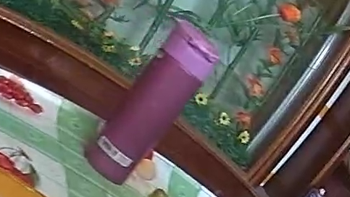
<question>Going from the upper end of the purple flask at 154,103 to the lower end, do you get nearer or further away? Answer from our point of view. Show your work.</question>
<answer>Ends: lower 99,171; upper 205,35
Axis, upper to lower (right, down, forward): (-0.65, 0.76, 0.09)
Result: further away</answer>
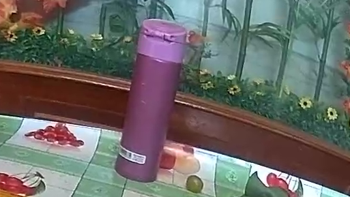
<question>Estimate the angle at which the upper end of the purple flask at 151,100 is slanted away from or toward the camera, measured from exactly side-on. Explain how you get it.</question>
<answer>Ends: upper 165,19; lower 133,181
Axis, lower to upper (right, down, forward): (0.23, -0.96, -0.16)
Result: 11° toward</answer>
